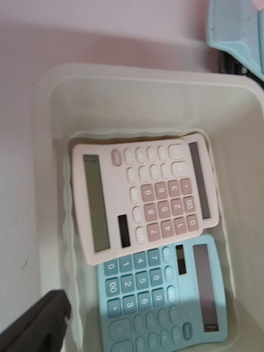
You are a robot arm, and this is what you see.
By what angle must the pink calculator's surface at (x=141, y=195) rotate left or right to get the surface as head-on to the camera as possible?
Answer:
turn it left by 16°
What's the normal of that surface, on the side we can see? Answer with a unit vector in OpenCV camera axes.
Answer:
x=0.24, y=-0.18, z=-0.96
